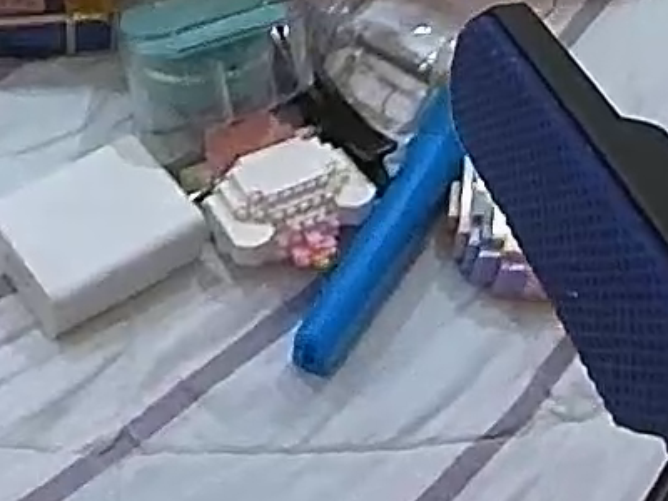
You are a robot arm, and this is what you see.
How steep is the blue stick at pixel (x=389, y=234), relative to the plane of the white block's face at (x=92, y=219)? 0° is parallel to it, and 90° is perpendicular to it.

3 deg

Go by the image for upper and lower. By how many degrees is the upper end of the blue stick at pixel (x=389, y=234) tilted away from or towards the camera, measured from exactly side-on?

31 deg away from the camera

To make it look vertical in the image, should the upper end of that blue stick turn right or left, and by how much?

turn it 30 deg left

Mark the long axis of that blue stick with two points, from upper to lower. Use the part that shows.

(x=468, y=90) and (x=303, y=373)

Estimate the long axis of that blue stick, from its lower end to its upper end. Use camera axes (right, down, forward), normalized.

[0.45, -0.76, 0.48]

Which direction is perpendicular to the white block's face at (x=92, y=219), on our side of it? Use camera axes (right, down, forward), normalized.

[0.18, -0.50, -0.85]

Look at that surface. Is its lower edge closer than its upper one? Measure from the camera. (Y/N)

Y

